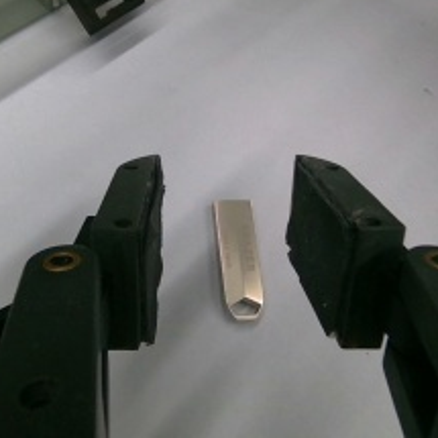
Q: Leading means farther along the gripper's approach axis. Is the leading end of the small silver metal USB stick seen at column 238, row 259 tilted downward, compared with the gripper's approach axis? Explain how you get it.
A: Ends: upper column 230, row 198; lower column 246, row 321
Axis, lower to upper (right, down, forward): (-0.11, -0.94, 0.33)
Fingers: (-0.05, -0.35, 0.93)
Result: no
